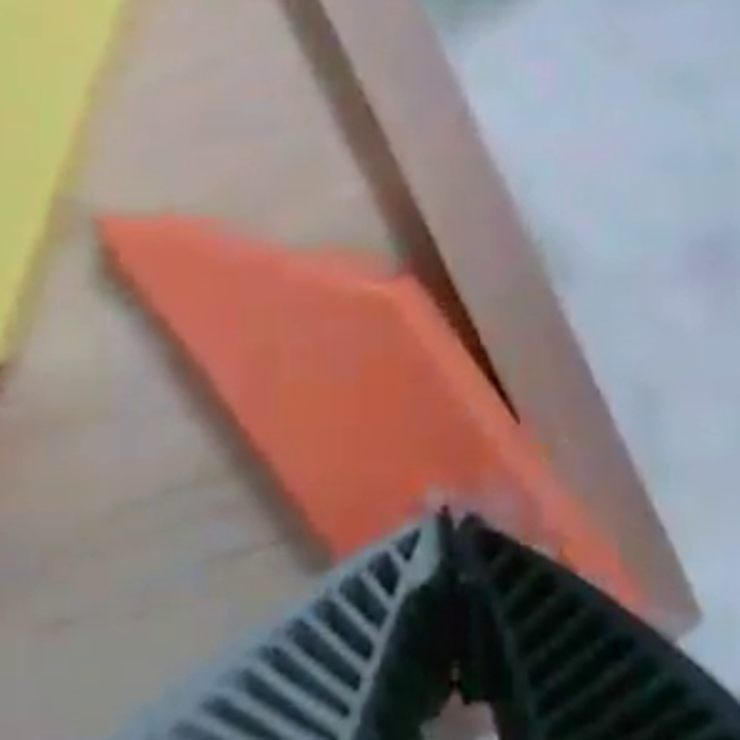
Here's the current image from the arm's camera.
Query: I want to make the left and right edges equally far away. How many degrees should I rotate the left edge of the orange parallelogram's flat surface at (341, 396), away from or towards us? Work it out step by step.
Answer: Normal (right, down, forward): (-0.05, 0.18, -0.98)
Result: turn it 4° towards us
